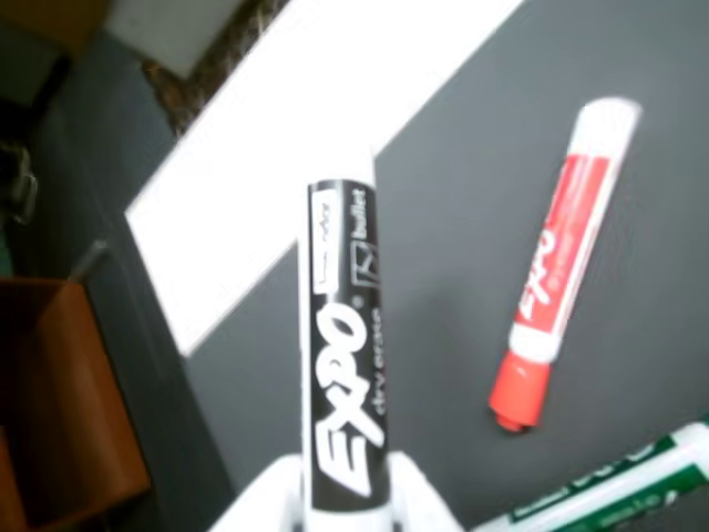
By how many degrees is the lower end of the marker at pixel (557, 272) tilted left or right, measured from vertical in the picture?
17 degrees left.
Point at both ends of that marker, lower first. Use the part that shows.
(508, 429) and (610, 97)
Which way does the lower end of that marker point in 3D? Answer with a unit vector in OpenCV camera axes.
x=-0.26, y=0.96, z=0.06
